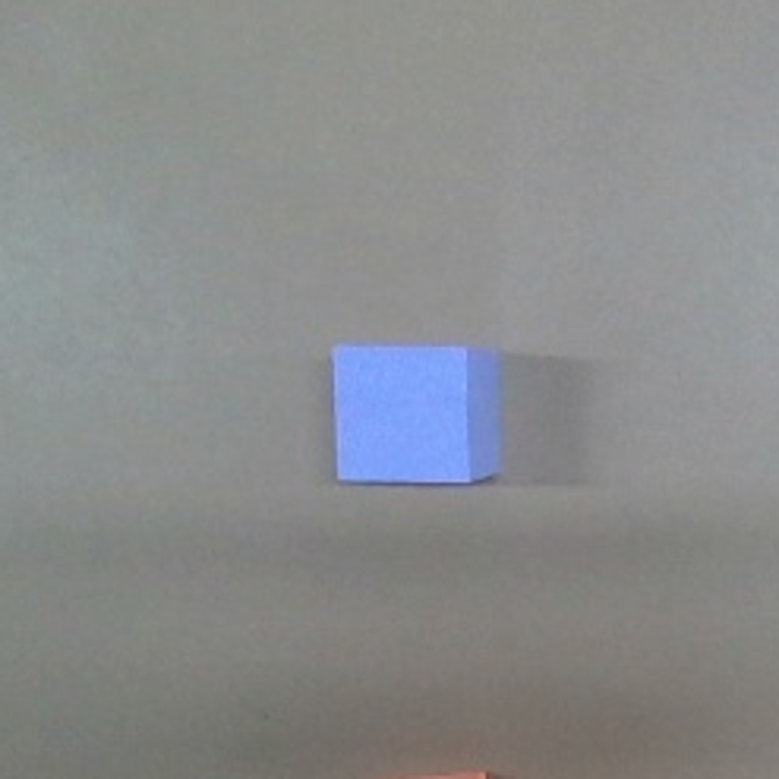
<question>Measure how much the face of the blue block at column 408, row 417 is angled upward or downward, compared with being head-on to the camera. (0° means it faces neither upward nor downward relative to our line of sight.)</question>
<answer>Downward by 6°.</answer>
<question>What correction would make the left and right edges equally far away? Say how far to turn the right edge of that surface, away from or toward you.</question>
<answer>Turn it away from me by 19°.</answer>
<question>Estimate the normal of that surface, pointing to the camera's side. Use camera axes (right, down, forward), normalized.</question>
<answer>(-0.33, 0.07, -0.94)</answer>
